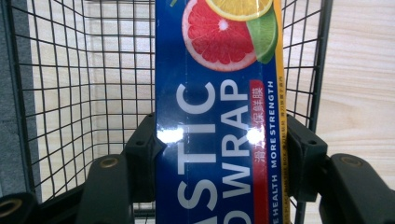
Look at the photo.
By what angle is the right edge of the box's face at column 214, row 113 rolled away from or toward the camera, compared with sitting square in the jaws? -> toward the camera by 1 degree
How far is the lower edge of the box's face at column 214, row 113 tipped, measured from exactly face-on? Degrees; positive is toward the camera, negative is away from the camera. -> 1
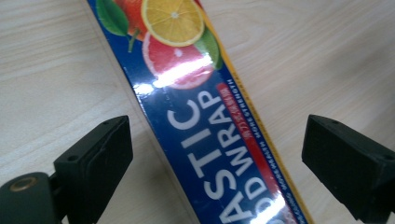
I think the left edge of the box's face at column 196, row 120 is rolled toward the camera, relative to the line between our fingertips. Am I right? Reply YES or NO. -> YES
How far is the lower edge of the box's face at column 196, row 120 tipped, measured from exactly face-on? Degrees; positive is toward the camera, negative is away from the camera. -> 5
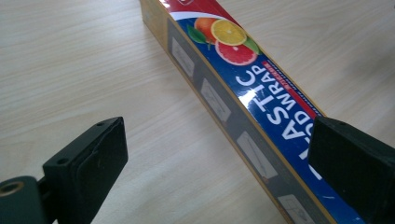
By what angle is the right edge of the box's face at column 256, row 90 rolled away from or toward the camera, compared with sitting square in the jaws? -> away from the camera by 5 degrees
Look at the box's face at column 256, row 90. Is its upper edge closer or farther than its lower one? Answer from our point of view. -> farther
